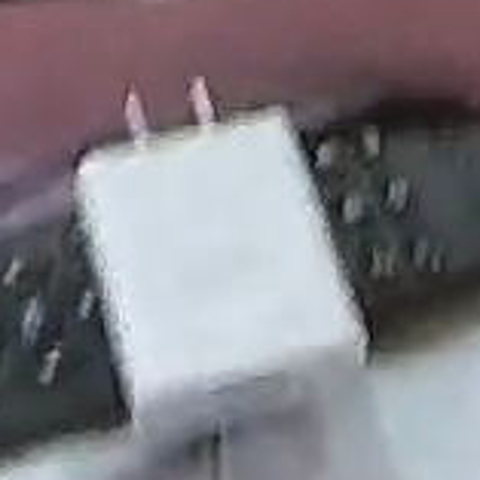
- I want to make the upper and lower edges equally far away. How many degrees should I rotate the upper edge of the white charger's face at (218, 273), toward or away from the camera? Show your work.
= Normal (right, down, forward): (-0.01, -0.41, -0.91)
Result: Turn it toward the camera by 23 degrees
